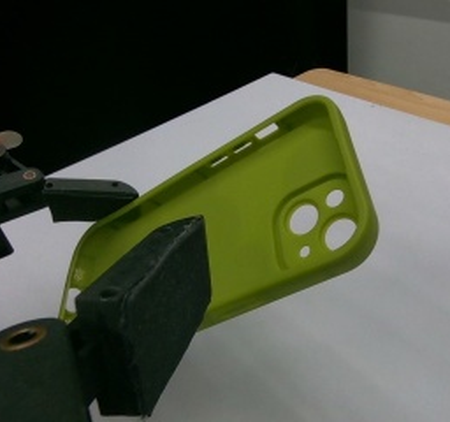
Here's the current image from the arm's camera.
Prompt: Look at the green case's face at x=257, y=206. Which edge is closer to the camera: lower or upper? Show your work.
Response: Normal (right, down, forward): x=-0.66, y=-0.42, z=-0.63
Result: the lower edge

